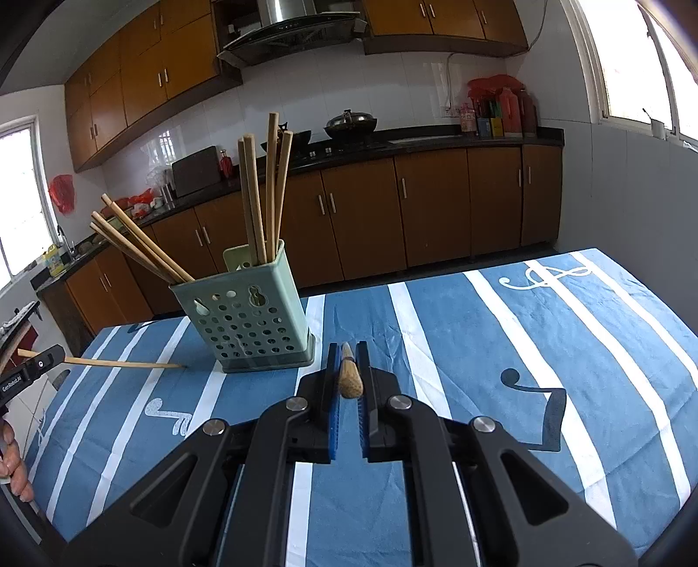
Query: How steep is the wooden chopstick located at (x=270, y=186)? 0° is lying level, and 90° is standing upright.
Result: 69 degrees
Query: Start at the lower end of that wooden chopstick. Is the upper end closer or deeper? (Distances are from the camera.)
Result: Closer
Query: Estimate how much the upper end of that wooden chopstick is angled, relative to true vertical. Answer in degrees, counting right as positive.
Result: 15
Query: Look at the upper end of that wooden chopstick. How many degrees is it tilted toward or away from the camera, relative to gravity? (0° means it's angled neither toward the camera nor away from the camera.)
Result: 15 degrees toward
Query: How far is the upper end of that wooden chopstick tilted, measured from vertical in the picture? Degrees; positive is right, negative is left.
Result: 1
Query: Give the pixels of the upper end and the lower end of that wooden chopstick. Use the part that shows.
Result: (x=274, y=112) and (x=270, y=261)
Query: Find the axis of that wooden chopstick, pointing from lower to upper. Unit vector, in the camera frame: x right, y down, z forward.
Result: [0.15, -0.76, -0.64]
